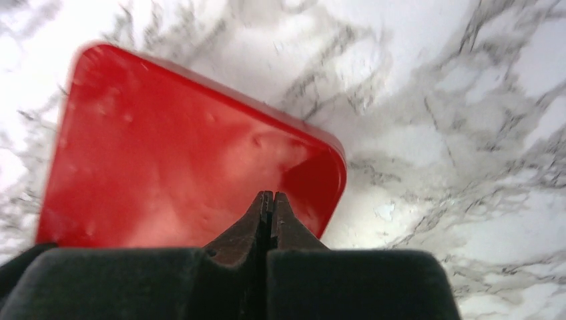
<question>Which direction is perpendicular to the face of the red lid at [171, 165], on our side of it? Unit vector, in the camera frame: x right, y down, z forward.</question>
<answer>x=-0.17, y=0.19, z=-0.97</answer>
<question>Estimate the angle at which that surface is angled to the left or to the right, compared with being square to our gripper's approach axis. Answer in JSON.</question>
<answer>{"direction": "left", "degrees": 12}</answer>
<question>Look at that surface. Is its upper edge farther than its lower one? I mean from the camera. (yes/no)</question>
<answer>no</answer>
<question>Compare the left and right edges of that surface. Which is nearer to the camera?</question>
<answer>the right edge</answer>
